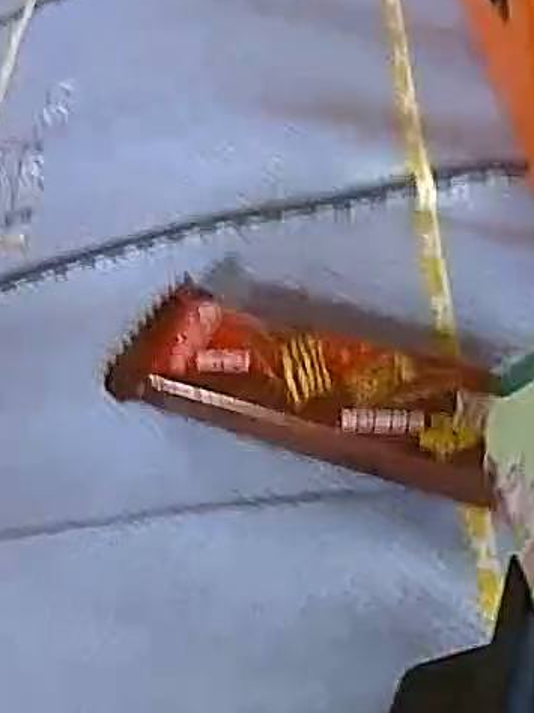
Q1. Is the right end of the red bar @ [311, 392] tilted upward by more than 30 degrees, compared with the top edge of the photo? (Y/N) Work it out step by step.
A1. Ends: right [503, 452]; left [121, 327]
Result: N

